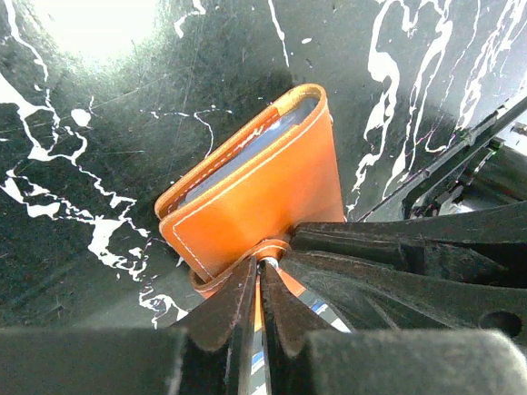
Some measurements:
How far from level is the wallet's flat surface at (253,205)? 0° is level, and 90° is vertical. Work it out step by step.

Normal (right, down, forward): x=0.58, y=0.52, z=-0.62
Up: x=0.62, y=0.51, z=-0.59
Result: 3 deg

